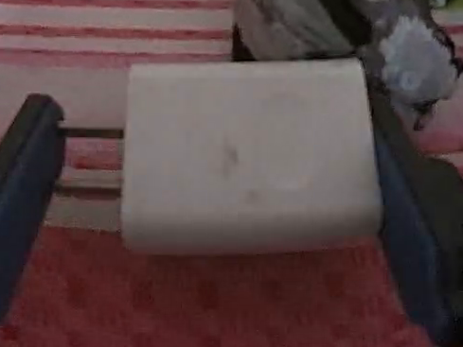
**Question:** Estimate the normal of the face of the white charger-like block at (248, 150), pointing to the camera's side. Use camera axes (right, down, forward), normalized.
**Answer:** (0.01, -0.16, -0.99)

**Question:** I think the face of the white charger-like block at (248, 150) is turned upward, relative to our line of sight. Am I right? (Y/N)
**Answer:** Y

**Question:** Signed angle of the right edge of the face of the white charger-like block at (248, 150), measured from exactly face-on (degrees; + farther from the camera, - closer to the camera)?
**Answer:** 2

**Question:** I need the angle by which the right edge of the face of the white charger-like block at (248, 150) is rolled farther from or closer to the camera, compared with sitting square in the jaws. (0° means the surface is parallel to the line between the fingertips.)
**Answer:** Closer by 3°.

